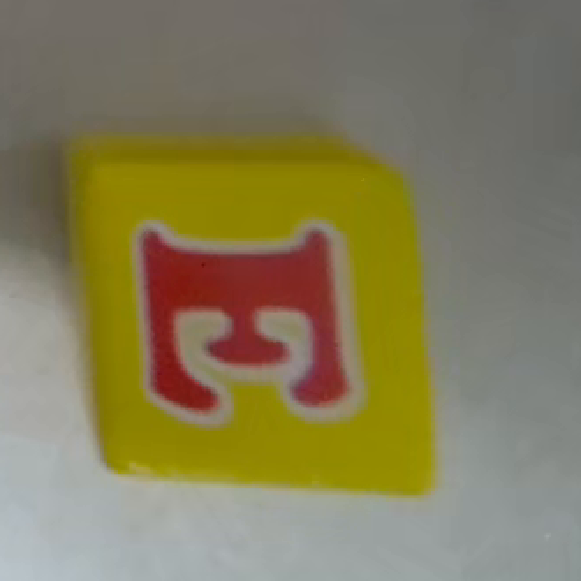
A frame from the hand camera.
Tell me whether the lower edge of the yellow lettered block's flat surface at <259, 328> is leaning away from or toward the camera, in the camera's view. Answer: Away from the camera.
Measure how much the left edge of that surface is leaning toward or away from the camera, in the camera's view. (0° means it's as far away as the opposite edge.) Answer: Toward the camera by 11 deg.
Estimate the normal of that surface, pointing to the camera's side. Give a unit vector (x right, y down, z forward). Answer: [0.20, 0.25, -0.95]
